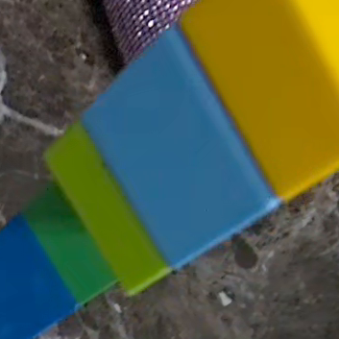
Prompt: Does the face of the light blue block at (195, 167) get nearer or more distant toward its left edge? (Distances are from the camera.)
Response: more distant

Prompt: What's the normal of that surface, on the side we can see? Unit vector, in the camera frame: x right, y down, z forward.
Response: x=-0.38, y=0.29, z=-0.88

